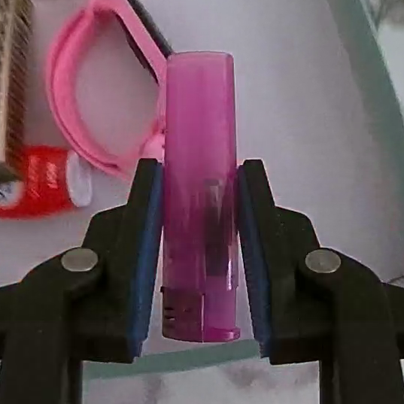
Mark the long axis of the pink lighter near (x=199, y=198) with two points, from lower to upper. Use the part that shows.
(x=197, y=342) and (x=201, y=52)
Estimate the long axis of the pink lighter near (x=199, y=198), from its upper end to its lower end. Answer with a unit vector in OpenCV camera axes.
[-0.01, 1.00, -0.02]
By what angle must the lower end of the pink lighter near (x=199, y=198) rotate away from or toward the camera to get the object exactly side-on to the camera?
turn it away from the camera by 2°
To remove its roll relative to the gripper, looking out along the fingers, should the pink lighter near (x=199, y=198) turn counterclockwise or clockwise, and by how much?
turn it counterclockwise by 1°
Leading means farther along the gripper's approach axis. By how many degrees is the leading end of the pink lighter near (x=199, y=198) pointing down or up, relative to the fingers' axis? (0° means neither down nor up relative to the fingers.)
up by 55°
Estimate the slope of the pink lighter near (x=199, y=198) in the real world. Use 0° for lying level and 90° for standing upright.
3°
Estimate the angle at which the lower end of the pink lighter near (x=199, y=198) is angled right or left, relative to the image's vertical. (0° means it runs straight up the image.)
left by 1°
